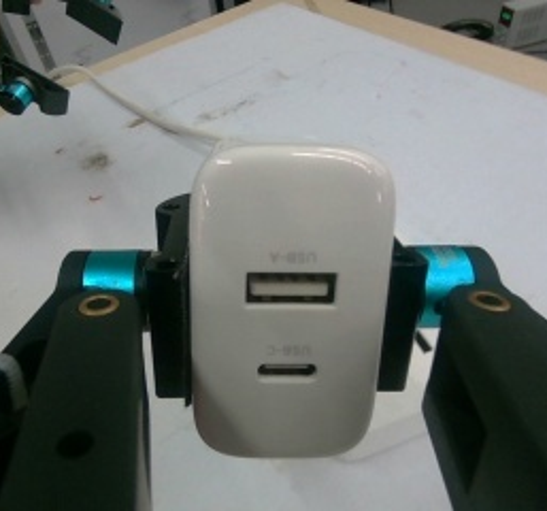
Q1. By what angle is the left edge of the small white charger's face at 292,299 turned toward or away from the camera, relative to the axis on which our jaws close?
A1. 2 deg away

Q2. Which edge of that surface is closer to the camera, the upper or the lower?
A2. upper

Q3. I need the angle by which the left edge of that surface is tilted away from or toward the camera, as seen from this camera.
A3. 7 deg toward

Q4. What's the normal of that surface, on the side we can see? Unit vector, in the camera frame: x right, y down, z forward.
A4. x=0.07, y=0.24, z=-0.97

